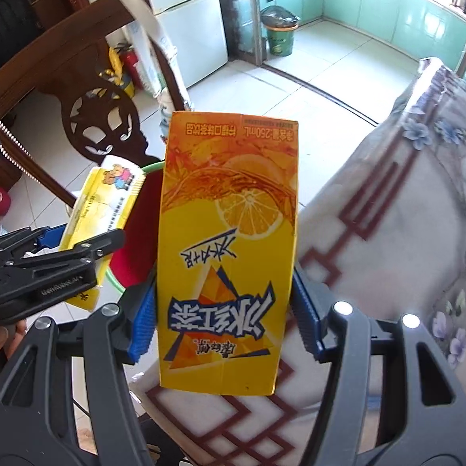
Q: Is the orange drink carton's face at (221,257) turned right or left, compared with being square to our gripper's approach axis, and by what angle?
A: 2 degrees left
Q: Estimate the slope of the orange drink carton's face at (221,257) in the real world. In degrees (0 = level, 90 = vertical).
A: 25 degrees
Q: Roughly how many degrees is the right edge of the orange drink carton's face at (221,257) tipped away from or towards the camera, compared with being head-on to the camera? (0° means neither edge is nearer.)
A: 3 degrees towards
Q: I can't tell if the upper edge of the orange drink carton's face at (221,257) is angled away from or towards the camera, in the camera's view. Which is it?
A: towards
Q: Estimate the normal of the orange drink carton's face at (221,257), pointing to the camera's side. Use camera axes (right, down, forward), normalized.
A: [0.00, 0.08, -1.00]
